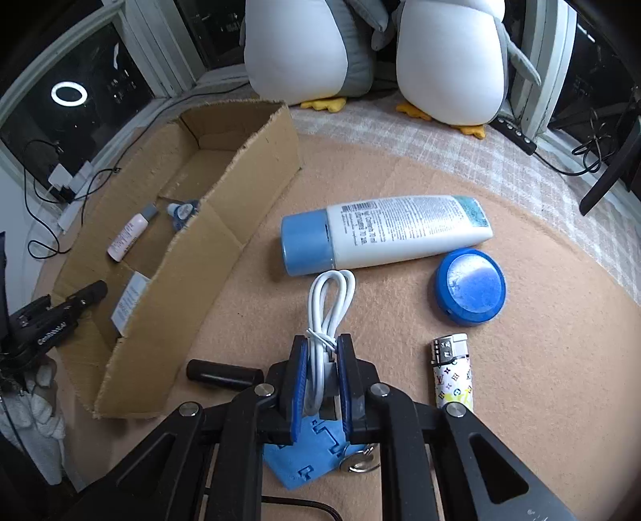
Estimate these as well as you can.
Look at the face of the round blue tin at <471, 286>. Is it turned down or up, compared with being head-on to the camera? up
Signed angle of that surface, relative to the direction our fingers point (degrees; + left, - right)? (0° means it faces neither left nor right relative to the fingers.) 12
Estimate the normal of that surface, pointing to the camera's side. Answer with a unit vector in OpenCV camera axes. (-0.16, -0.44, -0.88)
